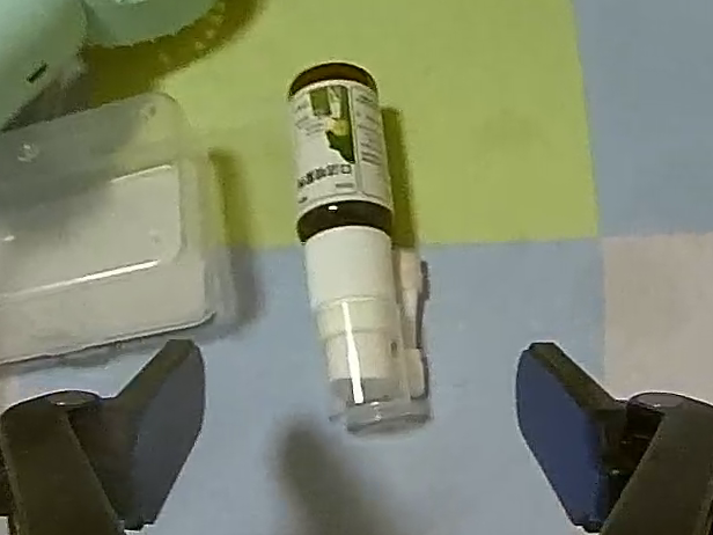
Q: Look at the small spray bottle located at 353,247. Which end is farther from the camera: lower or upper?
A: the upper end
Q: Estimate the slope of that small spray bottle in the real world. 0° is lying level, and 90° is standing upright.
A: 9°
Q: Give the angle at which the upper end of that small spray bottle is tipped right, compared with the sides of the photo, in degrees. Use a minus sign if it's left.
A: -10
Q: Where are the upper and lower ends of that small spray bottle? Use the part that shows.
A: 322,63 and 384,429
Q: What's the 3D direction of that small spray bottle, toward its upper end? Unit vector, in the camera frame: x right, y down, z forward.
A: [-0.16, -0.95, 0.28]
